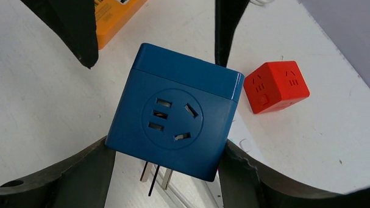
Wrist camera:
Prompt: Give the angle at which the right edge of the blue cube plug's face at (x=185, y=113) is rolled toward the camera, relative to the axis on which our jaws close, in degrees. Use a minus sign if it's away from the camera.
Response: 0

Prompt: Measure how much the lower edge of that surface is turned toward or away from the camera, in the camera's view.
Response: Toward by 5°.

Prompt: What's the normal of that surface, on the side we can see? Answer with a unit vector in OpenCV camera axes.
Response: (0.03, -0.12, -0.99)

